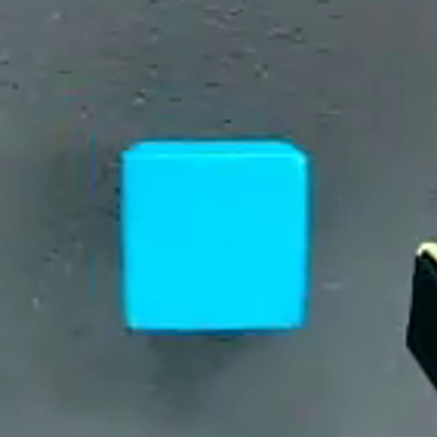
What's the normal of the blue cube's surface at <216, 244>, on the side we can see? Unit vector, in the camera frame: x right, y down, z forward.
x=0.05, y=0.14, z=-0.99
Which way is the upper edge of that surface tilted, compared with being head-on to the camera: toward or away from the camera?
Toward.
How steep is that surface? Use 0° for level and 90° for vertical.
3°.
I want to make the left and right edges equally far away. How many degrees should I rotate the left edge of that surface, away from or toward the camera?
Turn it 2° away from the camera.
